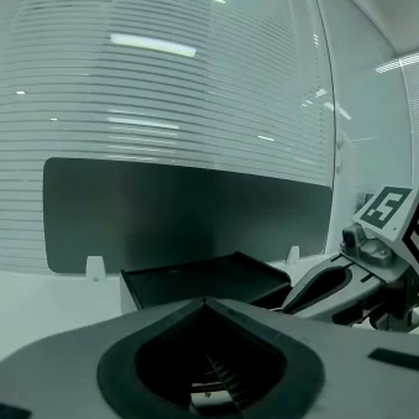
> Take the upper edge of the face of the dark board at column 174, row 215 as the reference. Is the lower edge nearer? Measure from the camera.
No.
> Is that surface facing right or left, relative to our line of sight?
Right.
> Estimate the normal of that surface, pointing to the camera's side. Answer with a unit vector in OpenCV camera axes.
[0.37, 0.15, -0.92]
